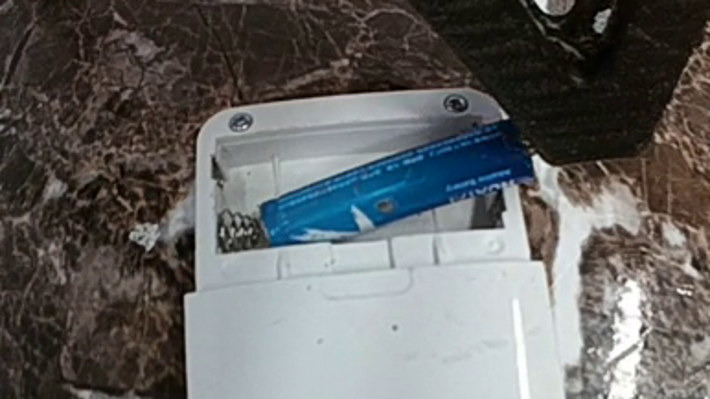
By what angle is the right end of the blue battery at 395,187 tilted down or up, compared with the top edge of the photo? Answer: Up by 18 degrees.
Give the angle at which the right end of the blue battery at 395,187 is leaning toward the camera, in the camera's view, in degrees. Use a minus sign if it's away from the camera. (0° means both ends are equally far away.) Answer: 4
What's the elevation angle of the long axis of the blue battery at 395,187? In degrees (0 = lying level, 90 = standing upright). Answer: 14 degrees.
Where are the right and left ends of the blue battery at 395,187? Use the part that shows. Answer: 527,148 and 266,233
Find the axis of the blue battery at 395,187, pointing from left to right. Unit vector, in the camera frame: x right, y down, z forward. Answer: (0.94, -0.32, -0.13)
